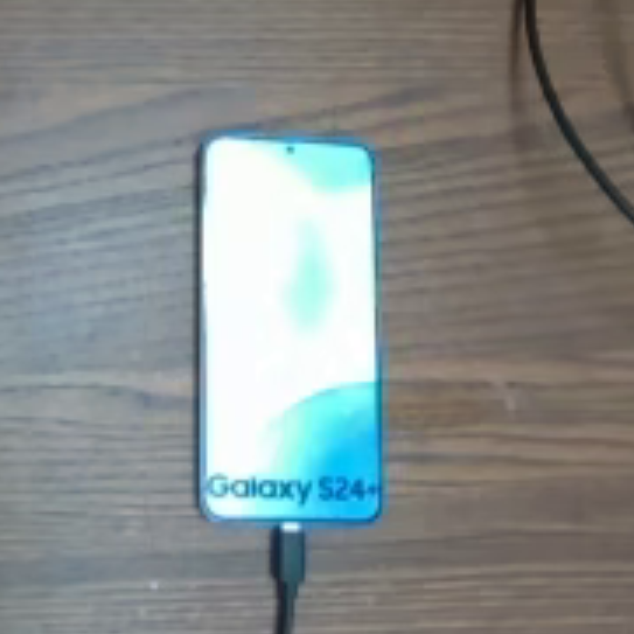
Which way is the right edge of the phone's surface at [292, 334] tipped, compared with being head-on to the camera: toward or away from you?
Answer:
Away.
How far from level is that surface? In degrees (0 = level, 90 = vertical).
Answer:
1 degree.
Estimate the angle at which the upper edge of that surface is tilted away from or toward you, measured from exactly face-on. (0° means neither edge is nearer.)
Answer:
5 degrees away.
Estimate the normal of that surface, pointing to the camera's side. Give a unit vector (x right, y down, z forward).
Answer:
(0.34, -0.09, -0.94)
